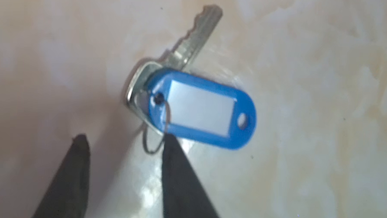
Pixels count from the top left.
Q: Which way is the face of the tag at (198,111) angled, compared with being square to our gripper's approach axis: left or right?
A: right
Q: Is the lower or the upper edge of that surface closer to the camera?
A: the upper edge
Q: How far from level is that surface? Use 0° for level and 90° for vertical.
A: 4°
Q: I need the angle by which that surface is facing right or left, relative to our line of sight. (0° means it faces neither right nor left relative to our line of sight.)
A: 31° right
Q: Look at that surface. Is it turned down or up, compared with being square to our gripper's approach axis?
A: up
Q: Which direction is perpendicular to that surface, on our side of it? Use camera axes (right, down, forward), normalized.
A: [0.48, 0.28, -0.83]
